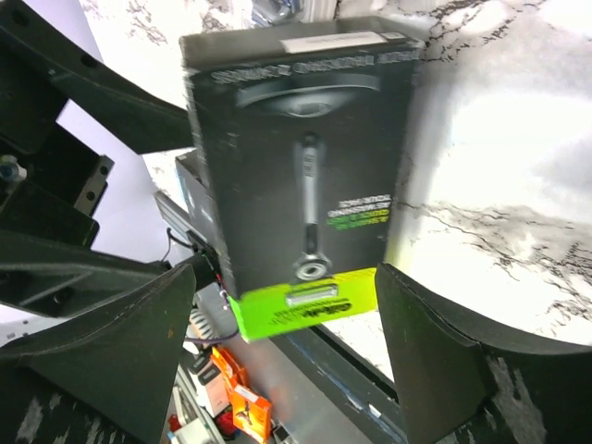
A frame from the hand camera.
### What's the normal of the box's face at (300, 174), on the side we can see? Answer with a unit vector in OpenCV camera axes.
[0.21, 0.63, -0.75]

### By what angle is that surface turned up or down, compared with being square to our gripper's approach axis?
10° up.

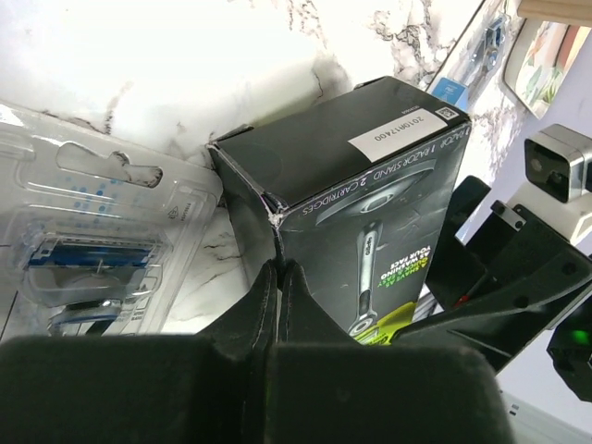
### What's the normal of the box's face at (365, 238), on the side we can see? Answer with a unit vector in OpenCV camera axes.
[0.51, 0.58, -0.64]

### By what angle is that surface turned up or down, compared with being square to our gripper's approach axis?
7° up.

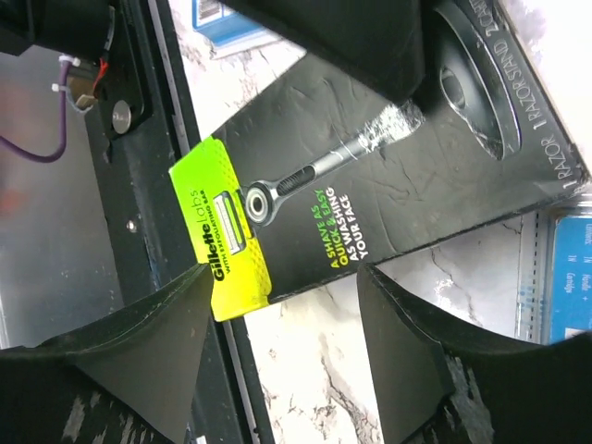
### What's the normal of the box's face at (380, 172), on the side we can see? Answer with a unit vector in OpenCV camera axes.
[-0.59, 0.08, -0.80]

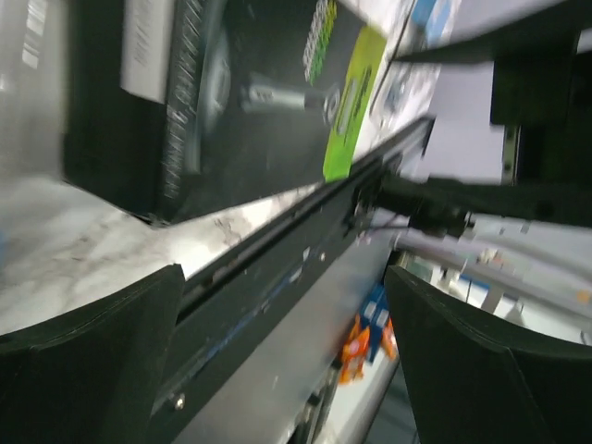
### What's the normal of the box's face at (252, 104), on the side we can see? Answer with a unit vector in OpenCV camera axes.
[0.85, 0.37, -0.37]

